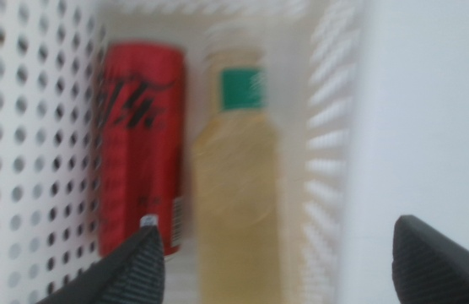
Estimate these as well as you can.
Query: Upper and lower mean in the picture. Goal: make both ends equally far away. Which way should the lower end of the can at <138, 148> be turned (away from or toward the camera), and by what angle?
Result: Turn it 1 degree away from the camera
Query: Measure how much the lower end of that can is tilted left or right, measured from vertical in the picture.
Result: 1 degree left
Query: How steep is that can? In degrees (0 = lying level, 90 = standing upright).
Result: 1 degree
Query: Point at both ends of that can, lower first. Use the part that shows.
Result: <136, 256> and <141, 41>
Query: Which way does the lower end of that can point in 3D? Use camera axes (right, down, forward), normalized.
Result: [-0.02, 1.00, -0.01]
